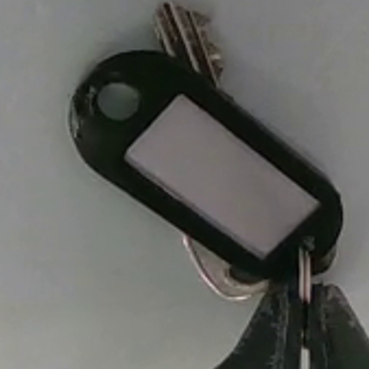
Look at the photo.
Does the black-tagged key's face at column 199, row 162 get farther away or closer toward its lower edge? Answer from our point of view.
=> farther away
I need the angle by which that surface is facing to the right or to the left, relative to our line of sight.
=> right by 7 degrees
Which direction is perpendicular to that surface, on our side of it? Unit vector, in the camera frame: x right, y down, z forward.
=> (0.09, 0.44, -0.89)
